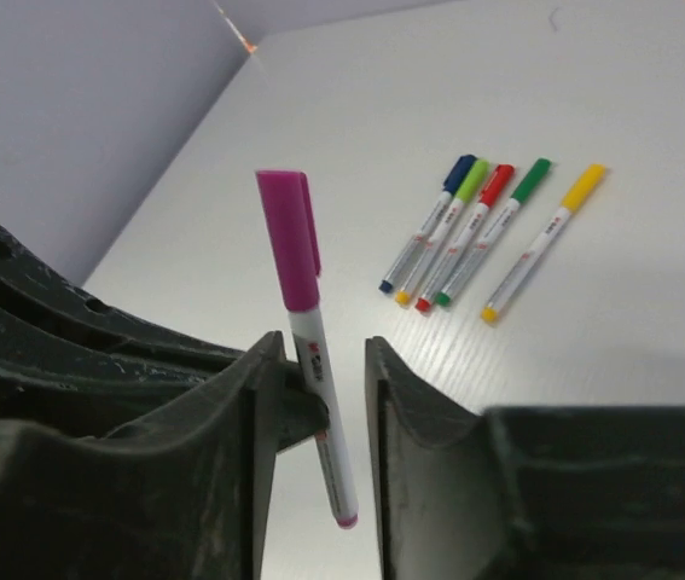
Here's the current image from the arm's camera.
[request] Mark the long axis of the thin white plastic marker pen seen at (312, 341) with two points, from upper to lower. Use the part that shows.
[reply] (277, 168) and (349, 527)
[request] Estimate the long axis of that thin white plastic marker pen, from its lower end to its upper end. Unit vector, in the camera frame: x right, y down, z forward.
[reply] (-0.13, -0.87, -0.47)
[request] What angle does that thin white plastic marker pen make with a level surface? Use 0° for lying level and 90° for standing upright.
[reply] 56 deg
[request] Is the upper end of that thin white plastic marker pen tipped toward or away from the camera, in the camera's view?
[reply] toward
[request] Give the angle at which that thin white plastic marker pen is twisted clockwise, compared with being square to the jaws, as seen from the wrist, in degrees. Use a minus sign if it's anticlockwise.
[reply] -9
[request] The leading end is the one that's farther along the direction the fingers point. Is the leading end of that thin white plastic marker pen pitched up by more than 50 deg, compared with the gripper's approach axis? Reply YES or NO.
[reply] YES
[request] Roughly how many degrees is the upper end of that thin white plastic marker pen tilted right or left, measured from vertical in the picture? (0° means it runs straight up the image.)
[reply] 11 deg left
